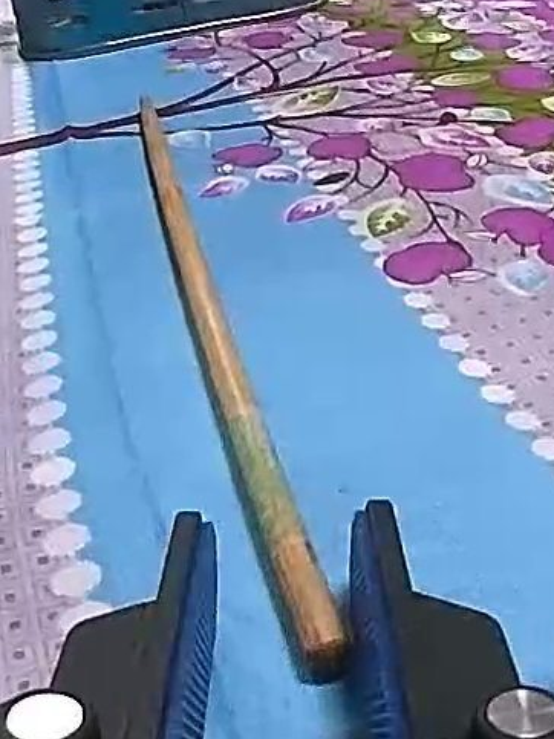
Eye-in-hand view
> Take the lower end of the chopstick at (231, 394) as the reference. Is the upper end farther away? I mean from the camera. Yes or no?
Yes
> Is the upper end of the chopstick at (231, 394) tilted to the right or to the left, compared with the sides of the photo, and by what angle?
Left by 18 degrees
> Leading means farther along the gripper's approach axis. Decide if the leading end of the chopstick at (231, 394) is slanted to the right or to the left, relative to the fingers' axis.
Left
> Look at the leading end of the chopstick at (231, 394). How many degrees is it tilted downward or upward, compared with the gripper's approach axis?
Up by 13 degrees
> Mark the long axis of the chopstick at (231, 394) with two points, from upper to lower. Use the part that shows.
(140, 104) and (328, 681)
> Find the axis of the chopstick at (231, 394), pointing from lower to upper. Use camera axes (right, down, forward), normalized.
(-0.22, -0.54, 0.81)
